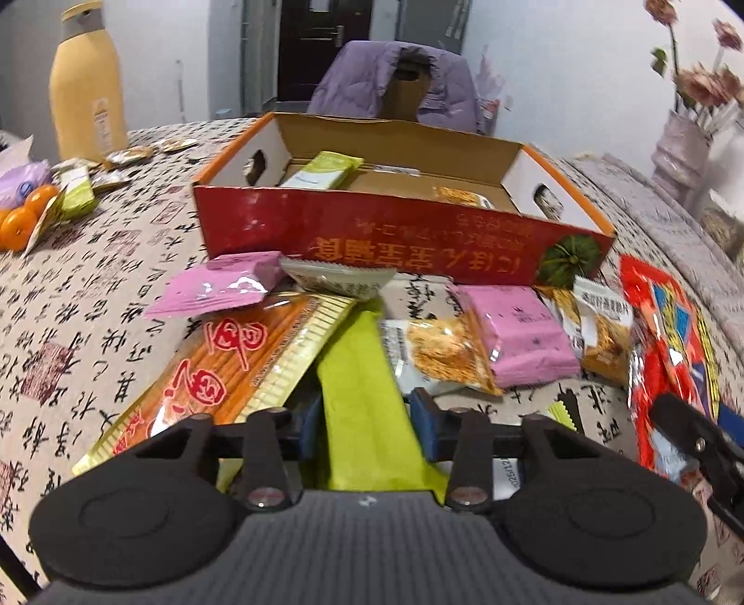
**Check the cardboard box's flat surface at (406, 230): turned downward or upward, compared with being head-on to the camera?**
down

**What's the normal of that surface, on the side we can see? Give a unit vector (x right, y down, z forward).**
[0.00, 0.72, -0.70]

